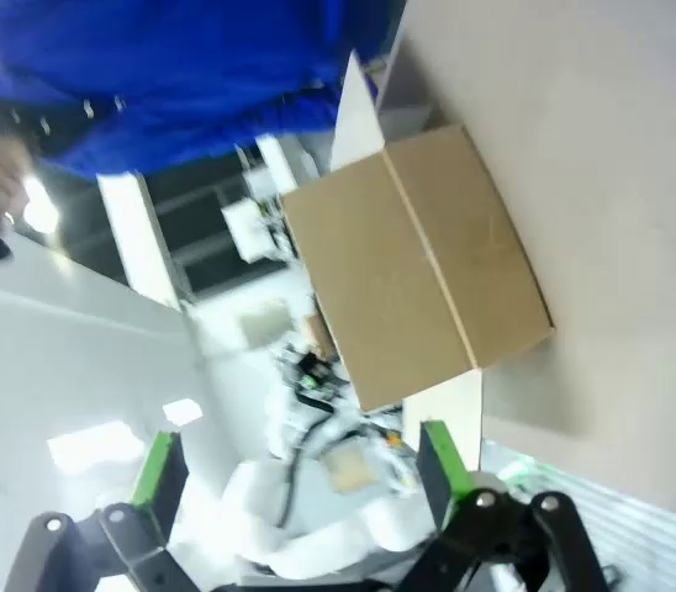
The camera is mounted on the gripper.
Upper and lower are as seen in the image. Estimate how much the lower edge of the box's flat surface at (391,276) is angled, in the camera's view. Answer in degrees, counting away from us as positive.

-3

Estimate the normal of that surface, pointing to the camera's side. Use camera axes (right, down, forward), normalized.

x=-0.11, y=-0.02, z=-0.99

